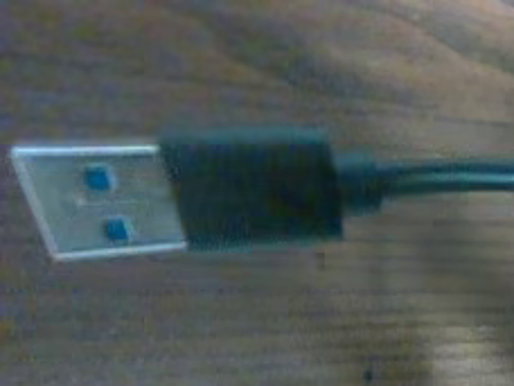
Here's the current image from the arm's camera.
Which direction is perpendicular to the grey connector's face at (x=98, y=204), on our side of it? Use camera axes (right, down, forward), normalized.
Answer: [0.10, -0.16, -0.98]
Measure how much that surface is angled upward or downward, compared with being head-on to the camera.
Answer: up by 8 degrees
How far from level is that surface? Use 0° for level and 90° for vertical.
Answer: 5 degrees
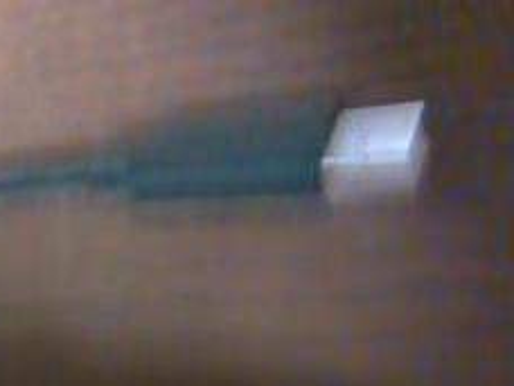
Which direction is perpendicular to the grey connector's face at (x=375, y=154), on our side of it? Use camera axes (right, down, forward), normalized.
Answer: [0.09, -0.31, -0.95]
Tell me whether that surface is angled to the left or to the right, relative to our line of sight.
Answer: right
